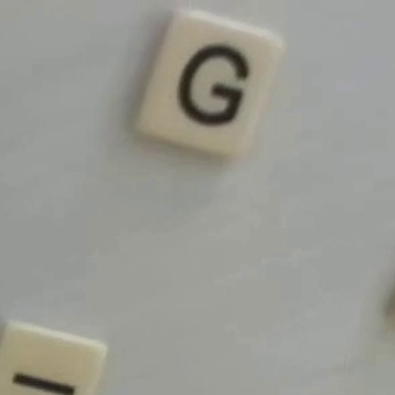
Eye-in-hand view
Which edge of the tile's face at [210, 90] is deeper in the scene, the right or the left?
Right

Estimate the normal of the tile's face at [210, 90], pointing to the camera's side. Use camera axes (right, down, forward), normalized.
[0.28, 0.03, -0.96]

